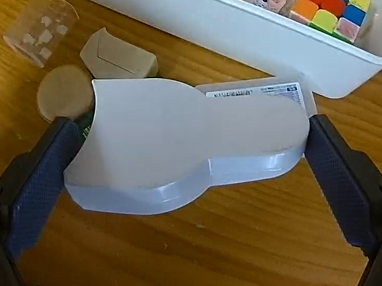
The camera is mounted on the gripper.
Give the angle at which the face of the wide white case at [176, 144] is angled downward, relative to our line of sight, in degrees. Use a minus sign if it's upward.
-32
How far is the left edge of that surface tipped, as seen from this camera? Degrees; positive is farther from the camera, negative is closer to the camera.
5
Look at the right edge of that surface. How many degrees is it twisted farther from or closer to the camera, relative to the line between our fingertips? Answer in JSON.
{"direction": "closer", "degrees": 2}
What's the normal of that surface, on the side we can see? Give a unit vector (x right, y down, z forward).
[-0.04, -0.53, -0.85]
